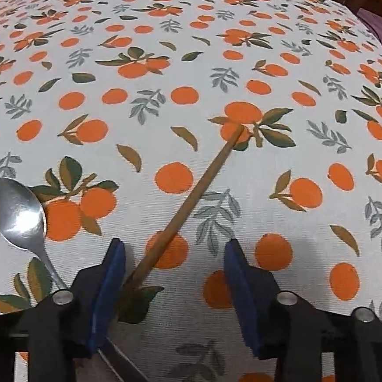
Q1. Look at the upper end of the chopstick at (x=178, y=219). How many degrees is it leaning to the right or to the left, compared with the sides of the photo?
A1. Right by 35°.

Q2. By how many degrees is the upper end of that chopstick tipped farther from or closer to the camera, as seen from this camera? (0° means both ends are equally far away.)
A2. Farther by 27°.

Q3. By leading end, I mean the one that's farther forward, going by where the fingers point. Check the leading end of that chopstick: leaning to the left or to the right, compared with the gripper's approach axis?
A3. Right.

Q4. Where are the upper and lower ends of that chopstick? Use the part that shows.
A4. (x=242, y=125) and (x=113, y=310)

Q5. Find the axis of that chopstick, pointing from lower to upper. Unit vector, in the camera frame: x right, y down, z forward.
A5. x=0.51, y=-0.72, z=0.48

